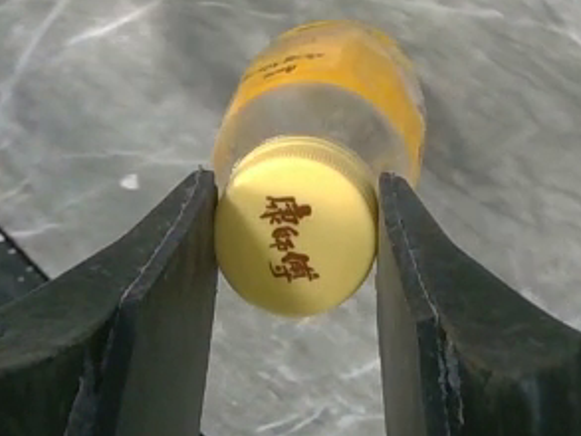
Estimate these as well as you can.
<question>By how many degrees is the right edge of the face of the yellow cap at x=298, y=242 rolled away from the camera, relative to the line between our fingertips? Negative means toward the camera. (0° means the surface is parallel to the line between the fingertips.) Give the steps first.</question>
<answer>Normal (right, down, forward): (-0.06, 0.36, -0.93)
Line between the fingertips: (1.00, 0.01, -0.05)
Result: 0</answer>
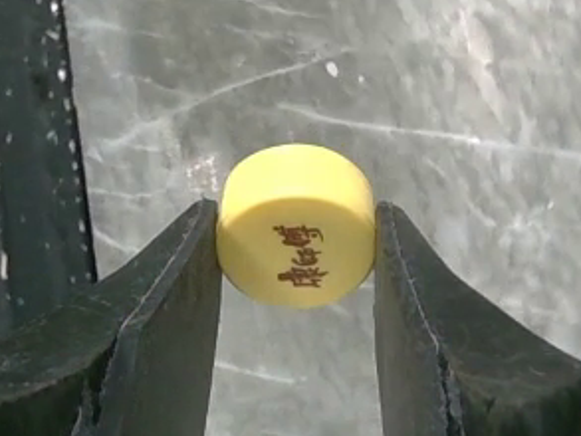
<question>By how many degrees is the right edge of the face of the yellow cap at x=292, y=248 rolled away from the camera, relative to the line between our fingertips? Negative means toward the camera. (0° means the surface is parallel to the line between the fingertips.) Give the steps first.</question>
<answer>Normal (right, down, forward): (-0.03, 0.67, -0.74)
Line between the fingertips: (1.00, 0.00, -0.05)
Result: 1</answer>
